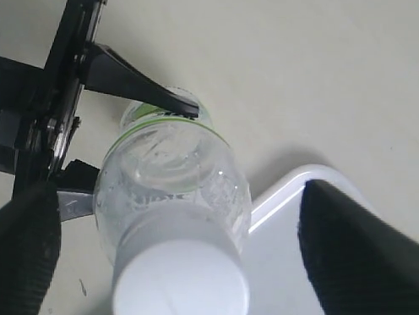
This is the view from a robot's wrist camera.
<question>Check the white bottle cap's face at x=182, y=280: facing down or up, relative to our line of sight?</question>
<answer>down</answer>
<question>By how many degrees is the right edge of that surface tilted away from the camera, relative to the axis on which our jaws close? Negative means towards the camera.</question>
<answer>-4</answer>
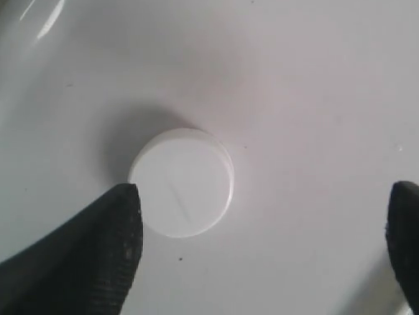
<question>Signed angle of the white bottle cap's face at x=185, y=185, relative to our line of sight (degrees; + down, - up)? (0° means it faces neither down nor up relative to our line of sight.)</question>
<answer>15</answer>
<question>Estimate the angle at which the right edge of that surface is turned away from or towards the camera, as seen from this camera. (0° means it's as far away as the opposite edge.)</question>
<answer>towards by 4°</answer>
